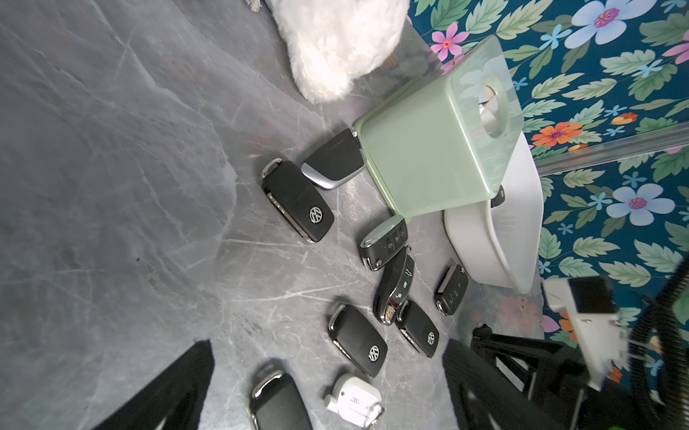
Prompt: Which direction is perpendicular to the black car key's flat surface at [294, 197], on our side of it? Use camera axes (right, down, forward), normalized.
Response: [0.56, -0.16, -0.81]

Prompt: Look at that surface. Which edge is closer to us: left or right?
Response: the left edge

